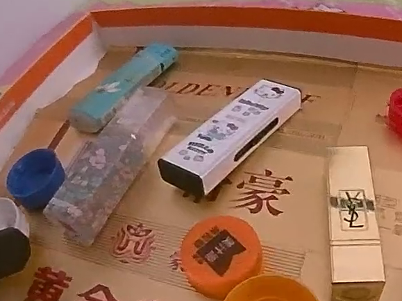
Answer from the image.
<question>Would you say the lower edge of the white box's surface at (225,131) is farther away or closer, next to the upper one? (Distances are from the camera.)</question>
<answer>Closer.</answer>
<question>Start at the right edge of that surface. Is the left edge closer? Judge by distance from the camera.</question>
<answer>No.</answer>
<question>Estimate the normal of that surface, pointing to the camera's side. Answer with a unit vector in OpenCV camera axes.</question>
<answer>x=-0.14, y=-0.78, z=-0.61</answer>
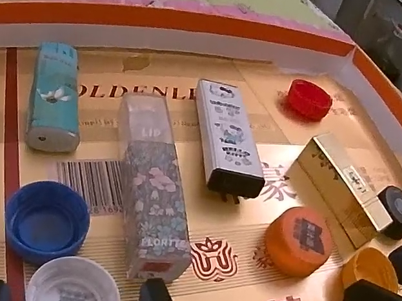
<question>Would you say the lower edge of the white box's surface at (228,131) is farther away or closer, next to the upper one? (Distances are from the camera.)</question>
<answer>Closer.</answer>
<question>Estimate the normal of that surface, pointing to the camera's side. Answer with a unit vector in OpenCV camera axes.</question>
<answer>x=0.29, y=-0.75, z=-0.59</answer>
